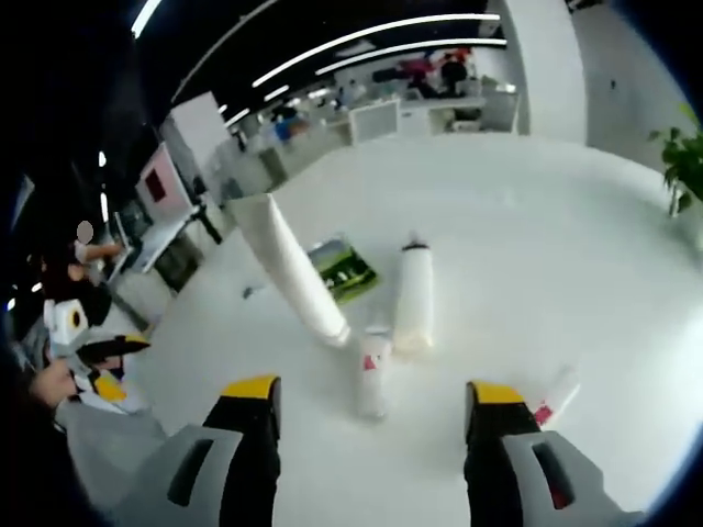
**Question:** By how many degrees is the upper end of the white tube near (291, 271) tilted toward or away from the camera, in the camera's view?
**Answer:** 36 deg toward the camera

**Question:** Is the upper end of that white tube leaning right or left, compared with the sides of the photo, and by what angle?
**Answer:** 34 deg left

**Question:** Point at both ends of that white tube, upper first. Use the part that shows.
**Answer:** (244, 195) and (344, 344)

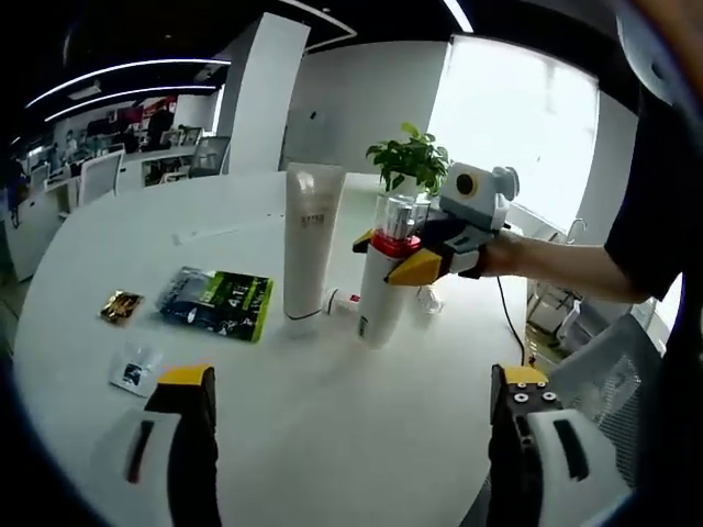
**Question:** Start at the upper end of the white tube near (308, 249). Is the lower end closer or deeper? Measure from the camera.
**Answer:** Deeper

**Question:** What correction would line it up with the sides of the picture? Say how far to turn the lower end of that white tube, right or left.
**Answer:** Turn it 7 deg right

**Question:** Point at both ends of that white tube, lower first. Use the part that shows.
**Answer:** (300, 334) and (321, 164)

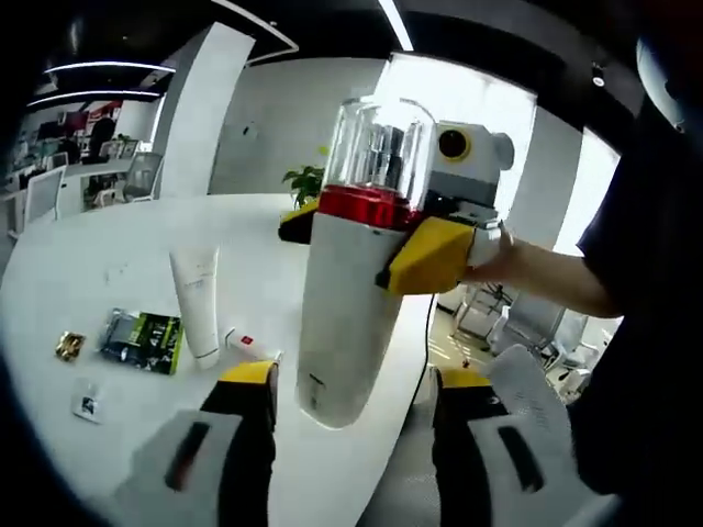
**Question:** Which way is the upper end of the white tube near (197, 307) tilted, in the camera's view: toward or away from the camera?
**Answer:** Toward the camera

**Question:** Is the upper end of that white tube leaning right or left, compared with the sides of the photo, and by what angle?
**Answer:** 6 deg left

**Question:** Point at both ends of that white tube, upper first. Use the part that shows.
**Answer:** (194, 246) and (208, 368)

